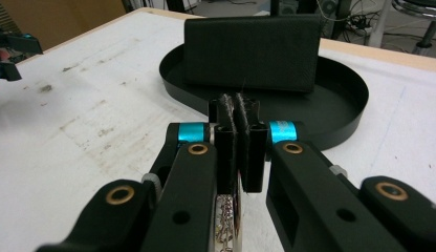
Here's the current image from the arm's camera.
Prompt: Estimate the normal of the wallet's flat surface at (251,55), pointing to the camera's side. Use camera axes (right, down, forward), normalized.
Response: [-0.34, 0.22, -0.91]

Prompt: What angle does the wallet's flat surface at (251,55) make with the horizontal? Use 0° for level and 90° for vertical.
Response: 58°

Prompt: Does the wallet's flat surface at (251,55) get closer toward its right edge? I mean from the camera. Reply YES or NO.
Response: YES

